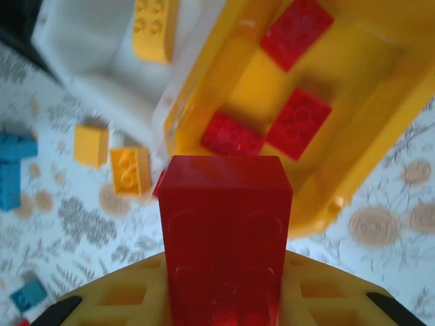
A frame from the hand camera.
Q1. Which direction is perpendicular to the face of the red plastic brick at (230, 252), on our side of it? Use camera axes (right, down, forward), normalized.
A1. [-0.03, 0.37, -0.93]

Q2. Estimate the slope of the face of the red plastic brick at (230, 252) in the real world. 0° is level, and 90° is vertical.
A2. 17 degrees

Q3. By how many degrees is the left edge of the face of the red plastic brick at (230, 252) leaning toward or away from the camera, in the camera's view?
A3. 0 degrees

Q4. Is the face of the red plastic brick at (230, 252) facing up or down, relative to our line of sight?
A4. Down

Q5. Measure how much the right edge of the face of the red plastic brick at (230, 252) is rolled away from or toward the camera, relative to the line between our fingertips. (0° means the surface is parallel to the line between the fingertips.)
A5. Toward by 2 degrees

